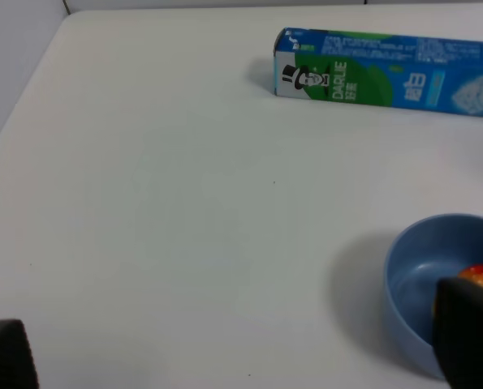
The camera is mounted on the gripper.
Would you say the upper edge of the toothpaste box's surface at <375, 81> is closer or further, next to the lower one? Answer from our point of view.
Closer.
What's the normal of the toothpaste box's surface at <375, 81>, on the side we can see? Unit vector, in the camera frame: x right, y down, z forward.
(-0.25, 0.74, -0.63)
